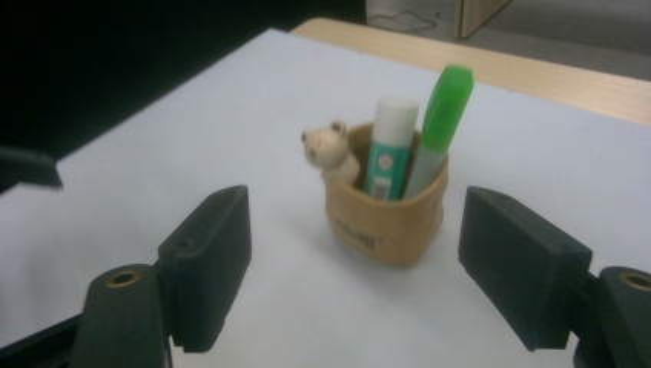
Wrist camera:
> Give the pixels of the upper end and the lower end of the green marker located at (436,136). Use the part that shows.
(460,67) and (414,200)
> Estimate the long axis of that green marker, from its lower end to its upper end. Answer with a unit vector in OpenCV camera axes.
[0.13, -0.83, -0.55]
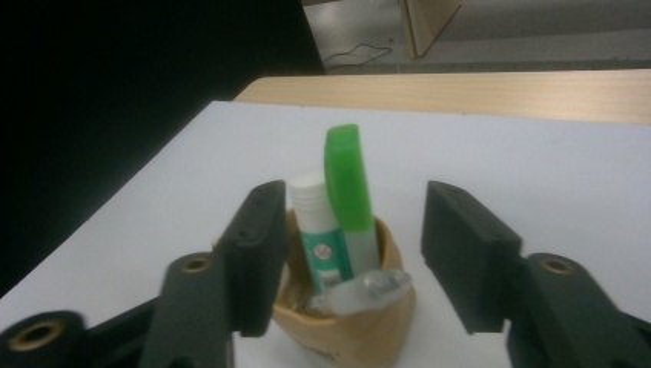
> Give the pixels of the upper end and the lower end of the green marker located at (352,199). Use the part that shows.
(336,126) and (368,273)
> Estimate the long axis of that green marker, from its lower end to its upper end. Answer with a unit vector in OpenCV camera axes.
[-0.22, -0.87, -0.44]
